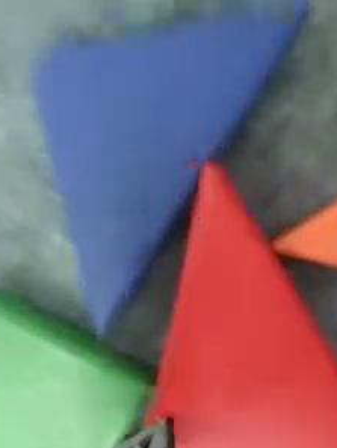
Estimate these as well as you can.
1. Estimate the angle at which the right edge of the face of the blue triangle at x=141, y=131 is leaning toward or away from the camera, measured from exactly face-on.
12° toward
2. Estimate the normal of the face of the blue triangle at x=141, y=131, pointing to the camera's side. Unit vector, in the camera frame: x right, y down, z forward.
[-0.18, 0.05, -0.98]
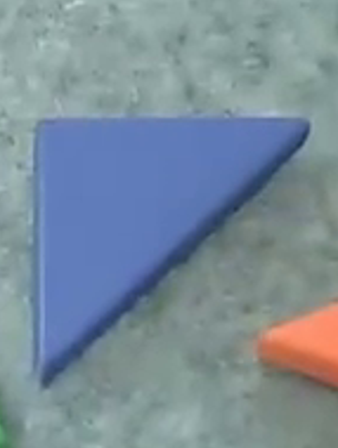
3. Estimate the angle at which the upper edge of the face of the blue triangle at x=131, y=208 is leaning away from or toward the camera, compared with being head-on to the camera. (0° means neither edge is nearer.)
32° away
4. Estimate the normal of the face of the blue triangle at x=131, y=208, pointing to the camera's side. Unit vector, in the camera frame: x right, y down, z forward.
[0.13, -0.51, -0.85]
